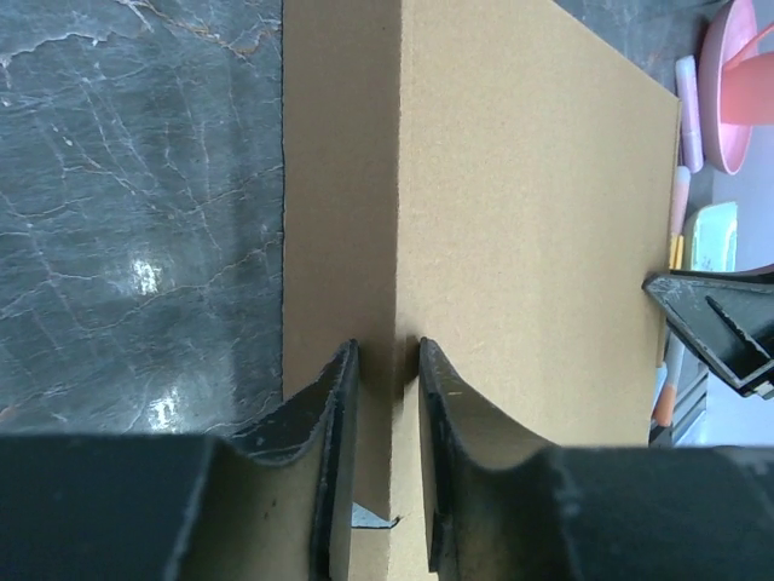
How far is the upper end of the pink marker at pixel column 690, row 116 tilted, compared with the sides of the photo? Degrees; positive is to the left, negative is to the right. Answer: 5
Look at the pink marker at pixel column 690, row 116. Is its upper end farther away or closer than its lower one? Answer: Closer
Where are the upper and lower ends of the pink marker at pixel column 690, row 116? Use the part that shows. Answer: column 685, row 56 and column 694, row 172
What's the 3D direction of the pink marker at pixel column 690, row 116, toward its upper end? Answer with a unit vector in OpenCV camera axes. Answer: x=-0.31, y=-0.88, z=-0.35
